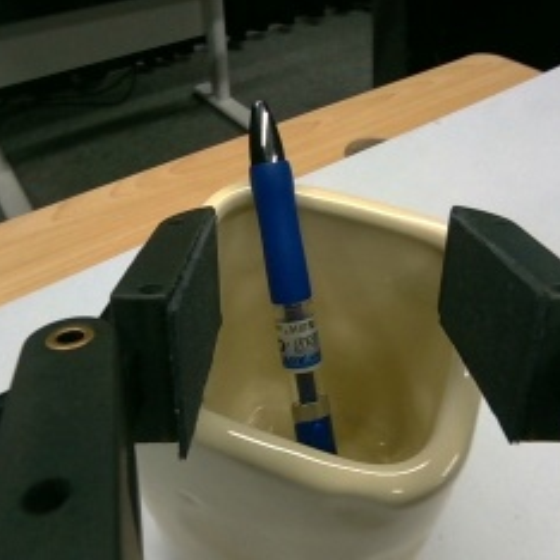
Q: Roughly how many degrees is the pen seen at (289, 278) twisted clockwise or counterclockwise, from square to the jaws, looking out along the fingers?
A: 10° counterclockwise
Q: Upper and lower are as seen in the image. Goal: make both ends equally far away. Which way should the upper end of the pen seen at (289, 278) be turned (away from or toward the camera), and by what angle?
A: turn it 11° away from the camera
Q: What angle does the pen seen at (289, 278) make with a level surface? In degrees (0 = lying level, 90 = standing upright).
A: 58°
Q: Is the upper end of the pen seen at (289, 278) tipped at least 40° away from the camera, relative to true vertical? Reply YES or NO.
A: NO
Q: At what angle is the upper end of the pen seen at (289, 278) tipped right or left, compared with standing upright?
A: 8° left
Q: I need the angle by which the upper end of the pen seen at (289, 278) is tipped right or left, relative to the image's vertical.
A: 10° left
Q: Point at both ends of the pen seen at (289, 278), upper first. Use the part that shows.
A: (257, 101) and (321, 455)
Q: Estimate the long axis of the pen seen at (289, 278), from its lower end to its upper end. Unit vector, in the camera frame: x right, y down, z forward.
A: x=-0.18, y=-0.97, z=-0.17
